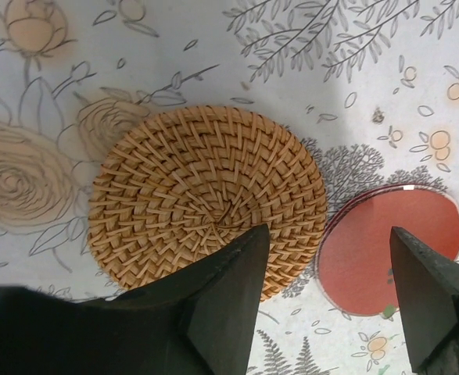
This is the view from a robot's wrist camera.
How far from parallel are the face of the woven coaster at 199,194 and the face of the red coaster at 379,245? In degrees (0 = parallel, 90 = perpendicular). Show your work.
Normal (right, down, forward): (-0.05, 0.33, -0.94)
Other normal: (0.00, 0.35, -0.94)
Result: 3 degrees
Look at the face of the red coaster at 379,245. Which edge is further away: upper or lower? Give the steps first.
Normal (right, down, forward): (0.00, 0.35, -0.94)
Result: lower
